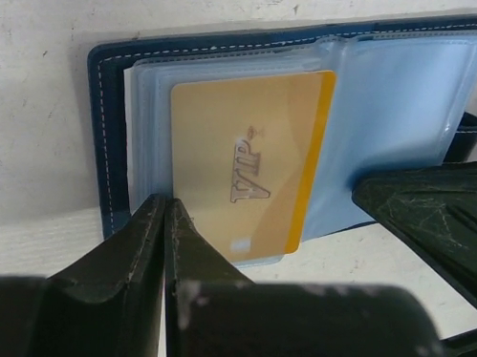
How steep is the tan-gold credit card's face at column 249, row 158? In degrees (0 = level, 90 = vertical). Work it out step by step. Normal (right, down, forward): [0.39, 0.54, -0.75]
Up: [0.41, 0.57, -0.71]
Result: 3°
